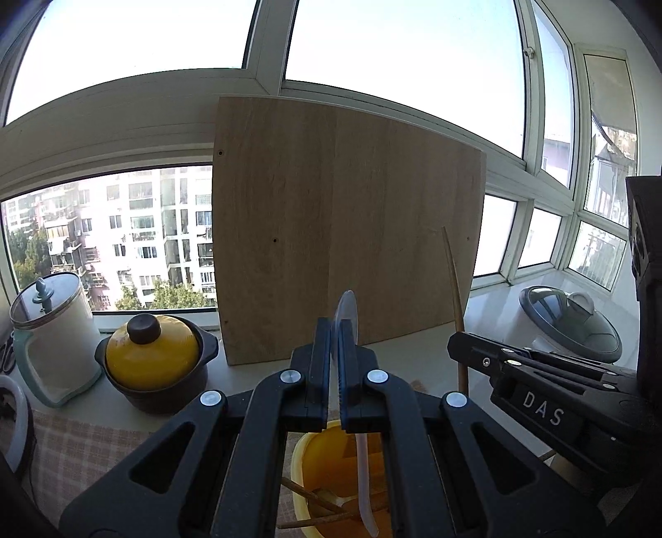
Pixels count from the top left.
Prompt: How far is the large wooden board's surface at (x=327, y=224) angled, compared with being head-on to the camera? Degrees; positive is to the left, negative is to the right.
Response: -22

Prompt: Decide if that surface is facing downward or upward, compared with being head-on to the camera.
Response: downward

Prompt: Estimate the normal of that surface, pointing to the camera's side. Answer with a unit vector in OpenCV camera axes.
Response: [0.38, 0.29, -0.88]

